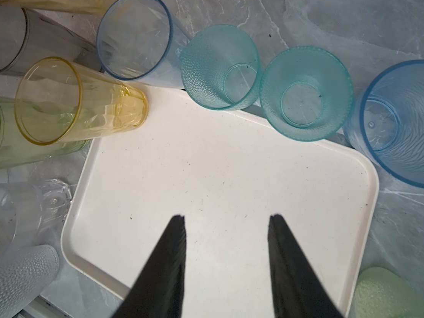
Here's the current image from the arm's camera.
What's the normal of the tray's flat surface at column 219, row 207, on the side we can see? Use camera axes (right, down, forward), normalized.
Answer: [-0.32, 0.10, -0.94]
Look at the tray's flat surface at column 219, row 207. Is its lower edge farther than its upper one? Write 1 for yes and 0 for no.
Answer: 1
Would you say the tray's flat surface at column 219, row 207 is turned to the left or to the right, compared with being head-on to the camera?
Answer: left
